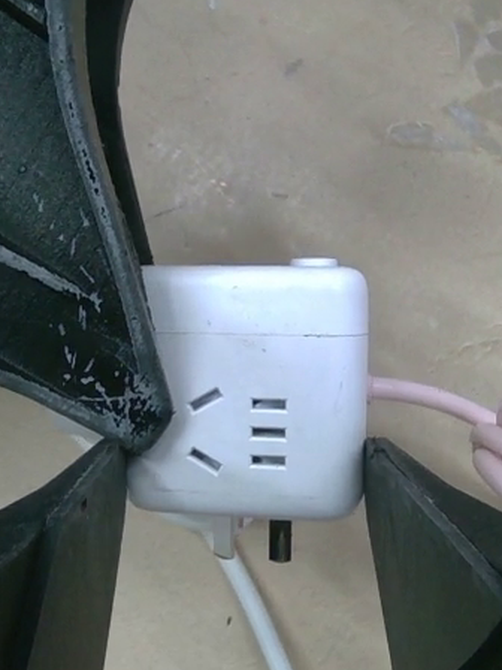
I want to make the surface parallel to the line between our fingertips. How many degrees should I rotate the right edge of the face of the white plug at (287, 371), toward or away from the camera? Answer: turn it 3° away from the camera
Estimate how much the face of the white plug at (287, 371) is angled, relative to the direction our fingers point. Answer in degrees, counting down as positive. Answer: -42
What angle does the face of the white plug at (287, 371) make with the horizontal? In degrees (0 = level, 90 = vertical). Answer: 19°
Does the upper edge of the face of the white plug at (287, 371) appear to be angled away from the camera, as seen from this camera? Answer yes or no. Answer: no
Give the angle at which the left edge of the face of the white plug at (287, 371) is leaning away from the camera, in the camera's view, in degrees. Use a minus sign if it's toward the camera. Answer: 0
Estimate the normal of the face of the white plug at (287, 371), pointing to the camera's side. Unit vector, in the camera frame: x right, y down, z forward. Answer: (-0.05, 0.09, -0.99)
